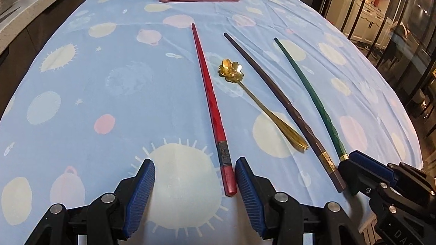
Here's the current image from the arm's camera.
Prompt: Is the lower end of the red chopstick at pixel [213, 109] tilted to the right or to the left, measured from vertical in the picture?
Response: Right.

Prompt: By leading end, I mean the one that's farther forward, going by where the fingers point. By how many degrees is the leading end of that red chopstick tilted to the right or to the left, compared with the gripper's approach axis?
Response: 8° left.

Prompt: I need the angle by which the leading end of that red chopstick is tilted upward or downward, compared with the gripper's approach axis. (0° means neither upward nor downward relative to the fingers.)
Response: 36° up.

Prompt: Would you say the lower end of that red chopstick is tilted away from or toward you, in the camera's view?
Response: Toward.

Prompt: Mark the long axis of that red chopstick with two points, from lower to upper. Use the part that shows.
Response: [232, 196] and [192, 23]

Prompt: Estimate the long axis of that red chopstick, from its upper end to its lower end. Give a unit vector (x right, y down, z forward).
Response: (0.19, 0.81, -0.56)

